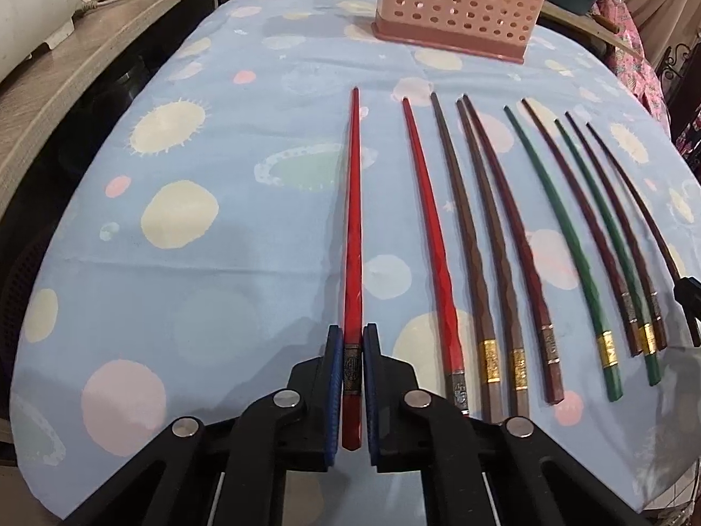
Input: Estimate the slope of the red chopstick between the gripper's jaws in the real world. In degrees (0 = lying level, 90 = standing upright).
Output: 6 degrees
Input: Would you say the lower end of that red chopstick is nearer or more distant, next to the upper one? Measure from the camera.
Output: nearer
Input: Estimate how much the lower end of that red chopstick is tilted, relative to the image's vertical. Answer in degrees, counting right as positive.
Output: 0
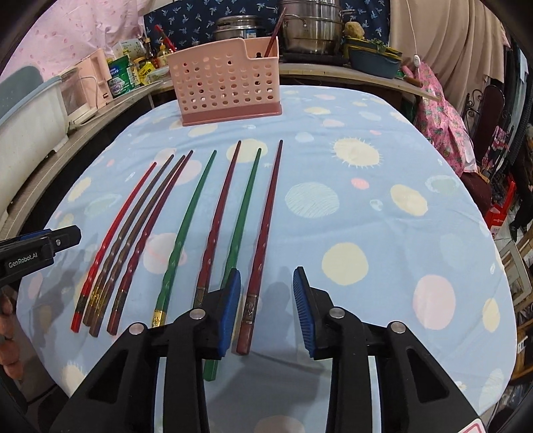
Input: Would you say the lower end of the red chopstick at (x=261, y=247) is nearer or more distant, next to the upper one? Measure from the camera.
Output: nearer
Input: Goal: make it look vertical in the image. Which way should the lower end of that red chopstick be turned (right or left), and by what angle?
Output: turn it right by 10 degrees
